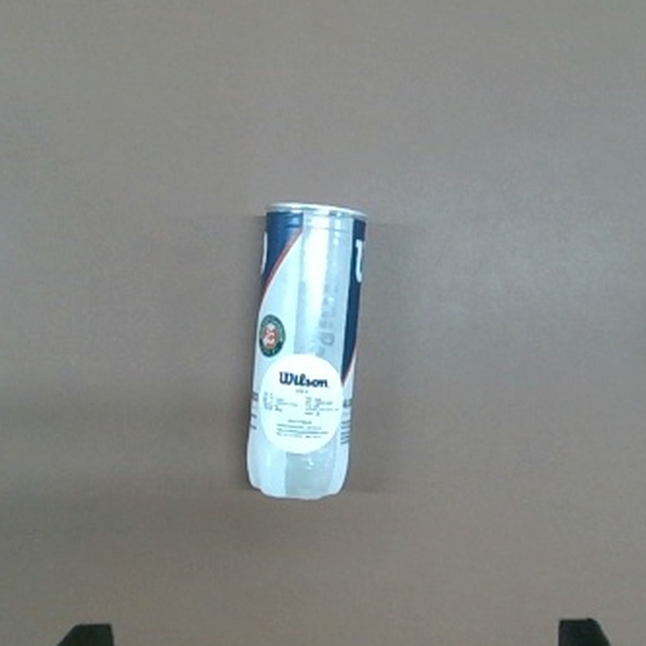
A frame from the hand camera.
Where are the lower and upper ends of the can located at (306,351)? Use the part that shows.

(293,497) and (319,205)

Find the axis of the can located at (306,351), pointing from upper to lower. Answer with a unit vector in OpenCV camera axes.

[-0.09, 0.99, 0.05]

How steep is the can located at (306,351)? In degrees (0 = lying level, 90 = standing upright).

1°

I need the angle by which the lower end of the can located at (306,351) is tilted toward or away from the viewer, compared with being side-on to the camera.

away from the viewer by 5°

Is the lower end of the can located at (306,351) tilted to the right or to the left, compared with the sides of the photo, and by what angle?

to the left by 5°

